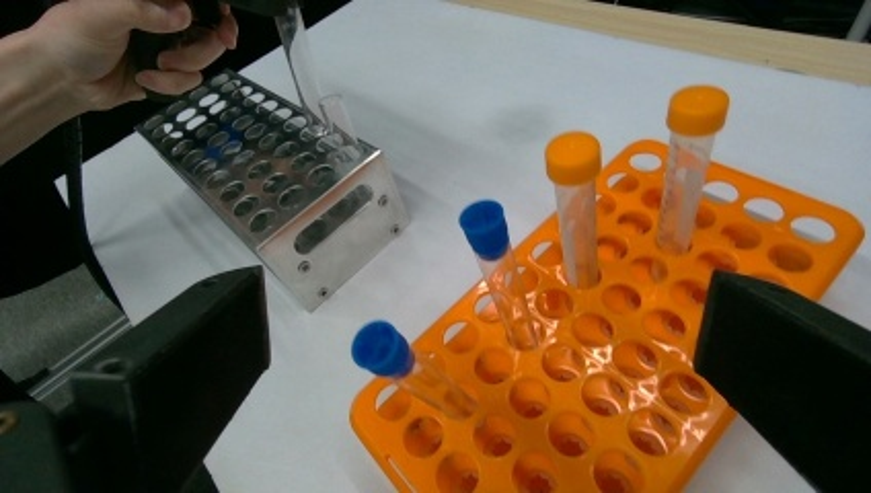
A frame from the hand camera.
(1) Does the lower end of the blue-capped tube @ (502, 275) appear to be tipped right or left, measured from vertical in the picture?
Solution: Right.
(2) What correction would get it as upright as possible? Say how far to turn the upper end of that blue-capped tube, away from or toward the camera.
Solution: Turn it toward the camera by 3°.
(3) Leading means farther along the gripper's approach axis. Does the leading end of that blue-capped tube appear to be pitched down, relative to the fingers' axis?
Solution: Yes.
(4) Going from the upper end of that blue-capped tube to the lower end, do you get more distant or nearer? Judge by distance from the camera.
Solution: More distant.
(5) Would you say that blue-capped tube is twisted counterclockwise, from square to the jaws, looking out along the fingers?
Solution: Yes.
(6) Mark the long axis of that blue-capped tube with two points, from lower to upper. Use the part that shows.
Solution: (527, 350) and (476, 202)
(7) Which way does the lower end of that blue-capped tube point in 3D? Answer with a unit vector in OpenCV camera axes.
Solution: (0.31, 0.64, 0.71)
